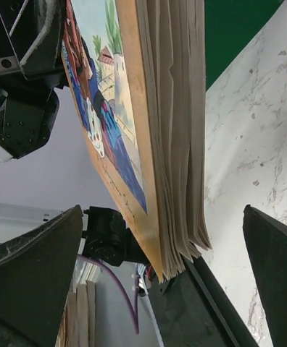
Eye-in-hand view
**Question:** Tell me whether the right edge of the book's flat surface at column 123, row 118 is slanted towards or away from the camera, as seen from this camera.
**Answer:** towards the camera

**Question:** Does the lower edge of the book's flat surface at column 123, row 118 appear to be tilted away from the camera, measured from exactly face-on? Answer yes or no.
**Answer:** yes

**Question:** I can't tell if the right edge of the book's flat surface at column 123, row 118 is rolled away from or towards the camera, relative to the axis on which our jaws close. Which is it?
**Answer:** towards the camera

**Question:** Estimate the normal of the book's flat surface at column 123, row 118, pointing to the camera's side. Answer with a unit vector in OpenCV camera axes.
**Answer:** (-0.90, 0.32, -0.29)

